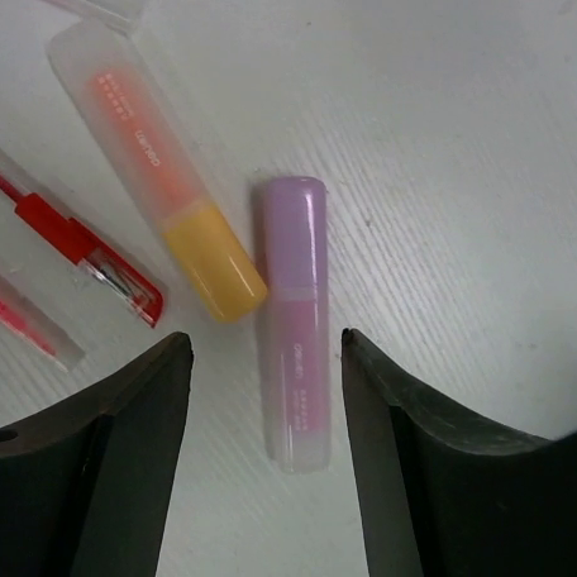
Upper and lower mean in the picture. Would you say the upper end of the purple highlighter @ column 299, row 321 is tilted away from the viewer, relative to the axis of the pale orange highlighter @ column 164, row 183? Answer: no
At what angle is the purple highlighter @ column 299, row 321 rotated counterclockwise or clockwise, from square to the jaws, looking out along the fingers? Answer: CCW by 2°
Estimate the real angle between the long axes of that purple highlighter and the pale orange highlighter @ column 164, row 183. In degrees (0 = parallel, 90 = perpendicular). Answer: 31°
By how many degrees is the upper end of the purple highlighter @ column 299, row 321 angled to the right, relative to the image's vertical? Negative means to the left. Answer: -2
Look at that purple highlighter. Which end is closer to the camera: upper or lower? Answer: upper
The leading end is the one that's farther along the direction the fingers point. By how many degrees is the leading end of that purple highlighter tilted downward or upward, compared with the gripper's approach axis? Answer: up by 57°
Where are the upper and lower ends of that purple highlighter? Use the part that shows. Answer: column 294, row 177 and column 304, row 472
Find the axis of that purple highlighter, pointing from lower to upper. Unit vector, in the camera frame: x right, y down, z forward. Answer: [-0.04, -0.95, -0.32]
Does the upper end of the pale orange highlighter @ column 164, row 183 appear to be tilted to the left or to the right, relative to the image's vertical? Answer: left
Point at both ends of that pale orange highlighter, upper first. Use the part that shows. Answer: column 69, row 29 and column 246, row 314
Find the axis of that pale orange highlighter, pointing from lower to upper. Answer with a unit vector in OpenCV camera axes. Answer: [-0.52, -0.85, -0.10]
